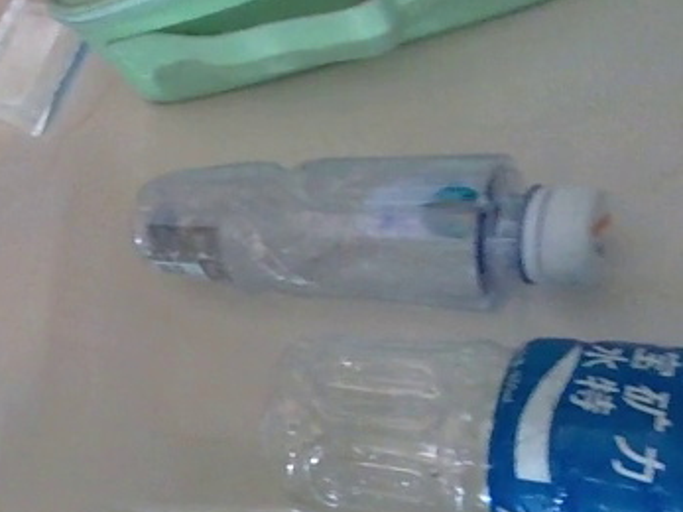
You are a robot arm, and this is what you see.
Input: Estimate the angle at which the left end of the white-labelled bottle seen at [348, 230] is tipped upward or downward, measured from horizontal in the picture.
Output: upward by 2°
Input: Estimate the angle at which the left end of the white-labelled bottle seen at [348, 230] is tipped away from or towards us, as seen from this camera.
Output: away from us by 23°
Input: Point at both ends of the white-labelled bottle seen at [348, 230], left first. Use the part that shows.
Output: [134, 223] and [607, 239]
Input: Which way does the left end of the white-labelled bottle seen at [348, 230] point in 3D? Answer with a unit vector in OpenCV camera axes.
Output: (-0.92, -0.06, 0.38)
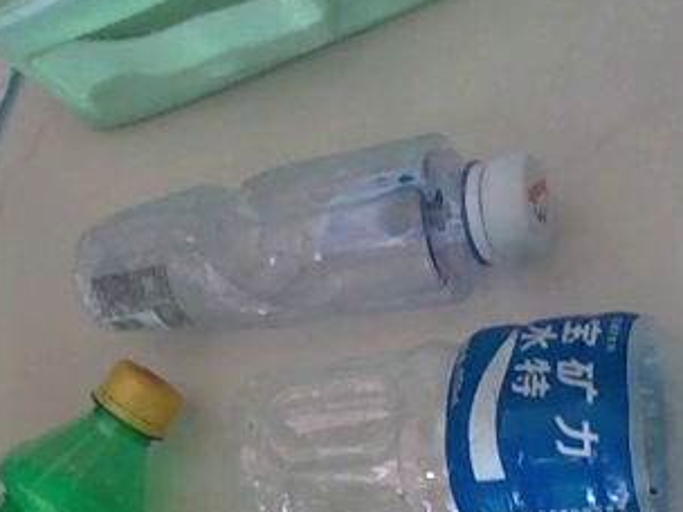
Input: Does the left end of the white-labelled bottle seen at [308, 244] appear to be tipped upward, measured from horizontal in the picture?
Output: no
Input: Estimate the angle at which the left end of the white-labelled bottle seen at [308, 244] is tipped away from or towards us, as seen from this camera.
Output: away from us by 27°
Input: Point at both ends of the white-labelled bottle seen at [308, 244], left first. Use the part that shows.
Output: [76, 286] and [548, 201]
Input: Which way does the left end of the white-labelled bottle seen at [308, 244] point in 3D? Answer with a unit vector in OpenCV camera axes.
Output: (-0.91, 0.15, 0.40)
